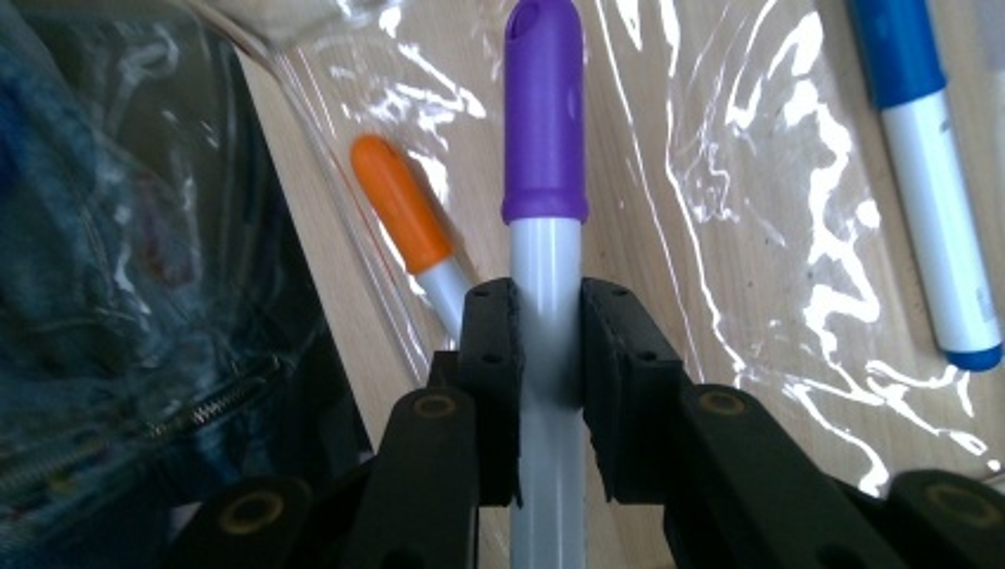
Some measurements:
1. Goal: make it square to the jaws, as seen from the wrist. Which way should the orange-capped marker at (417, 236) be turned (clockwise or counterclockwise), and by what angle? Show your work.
Ends: upper (361, 135); lower (470, 332)
Axis, lower to upper (right, down, forward): [-0.48, -0.88, -0.07]
Fingers: [-0.01, -0.31, 0.95]
Result: Turn it 29 degrees CW
